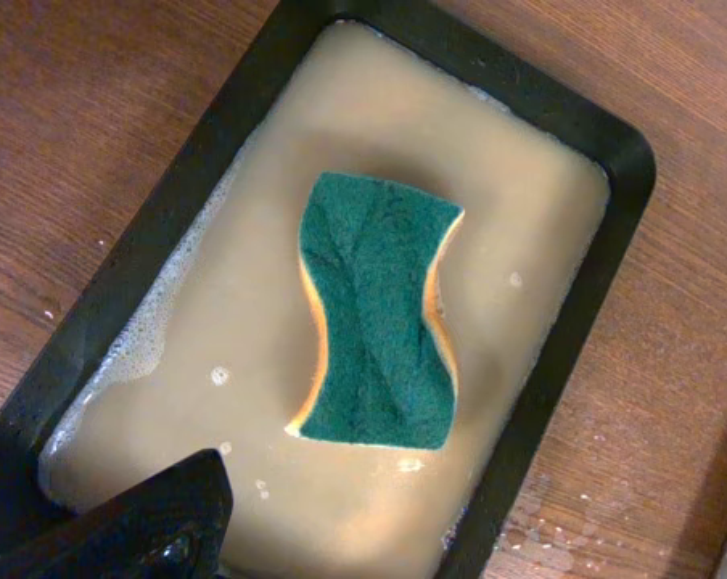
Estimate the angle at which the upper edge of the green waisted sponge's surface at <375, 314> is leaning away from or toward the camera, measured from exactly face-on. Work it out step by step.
Normal (right, down, forward): (-0.01, -0.13, -0.99)
Result: 5° away from the camera.

